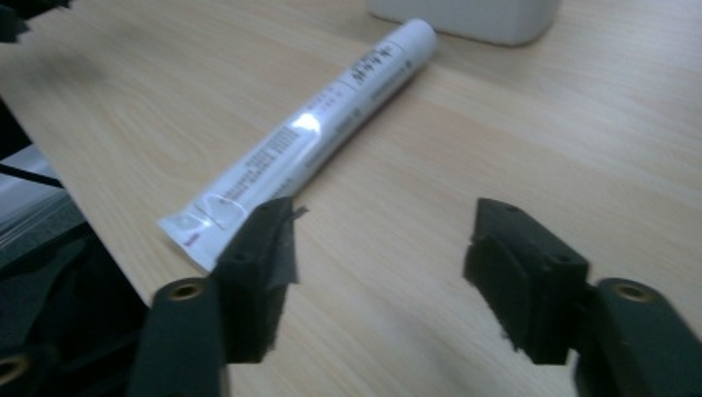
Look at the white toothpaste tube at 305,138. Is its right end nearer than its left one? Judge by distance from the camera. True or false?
false
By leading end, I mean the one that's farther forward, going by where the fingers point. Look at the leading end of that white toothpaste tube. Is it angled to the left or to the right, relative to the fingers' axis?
right
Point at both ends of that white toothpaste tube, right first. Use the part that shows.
432,29 and 180,245
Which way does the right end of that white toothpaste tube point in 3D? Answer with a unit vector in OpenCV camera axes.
x=0.68, y=-0.67, z=0.30
